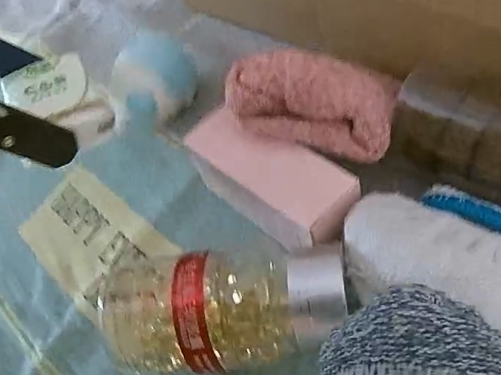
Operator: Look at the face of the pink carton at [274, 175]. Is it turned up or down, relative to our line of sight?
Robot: up
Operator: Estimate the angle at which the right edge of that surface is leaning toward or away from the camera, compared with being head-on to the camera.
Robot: toward the camera by 17°
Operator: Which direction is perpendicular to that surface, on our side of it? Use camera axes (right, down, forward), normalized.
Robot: (-0.28, -0.54, -0.79)
